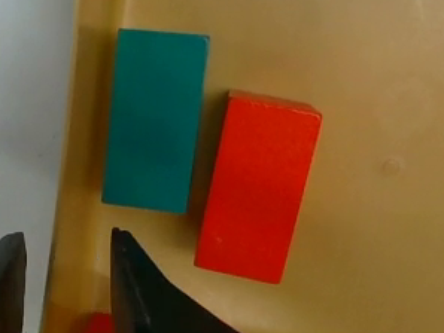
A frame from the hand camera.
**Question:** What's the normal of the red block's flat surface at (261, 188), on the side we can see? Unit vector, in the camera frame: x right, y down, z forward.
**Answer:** x=0.01, y=0.25, z=-0.97

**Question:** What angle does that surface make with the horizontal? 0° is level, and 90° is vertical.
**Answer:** 2°

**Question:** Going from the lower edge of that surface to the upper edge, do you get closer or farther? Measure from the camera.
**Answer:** closer

